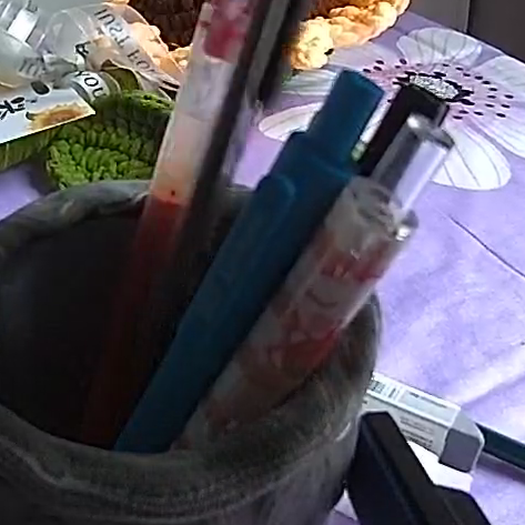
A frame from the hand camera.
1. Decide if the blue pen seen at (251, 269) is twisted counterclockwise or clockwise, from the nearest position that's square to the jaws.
clockwise
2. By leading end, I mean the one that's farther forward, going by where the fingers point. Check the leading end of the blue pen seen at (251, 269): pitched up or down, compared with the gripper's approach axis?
down
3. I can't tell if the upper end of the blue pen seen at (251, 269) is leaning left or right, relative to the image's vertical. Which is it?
right
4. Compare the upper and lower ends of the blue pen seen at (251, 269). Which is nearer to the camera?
the upper end
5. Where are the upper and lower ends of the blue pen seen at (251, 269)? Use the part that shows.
(370, 80) and (127, 456)
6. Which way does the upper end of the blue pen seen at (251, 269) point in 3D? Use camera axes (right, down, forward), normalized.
[0.49, -0.75, -0.45]
